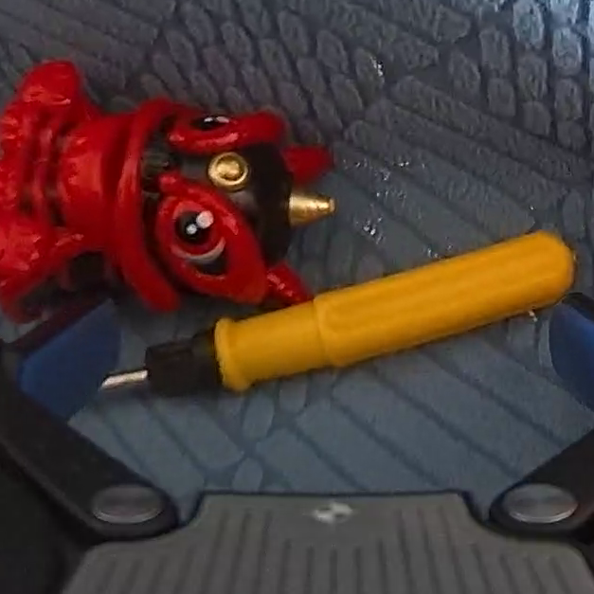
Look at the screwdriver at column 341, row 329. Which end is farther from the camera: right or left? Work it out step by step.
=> Ends: right column 575, row 257; left column 103, row 385
Axis, left to right (right, down, forward): (0.95, -0.26, -0.18)
Result: left
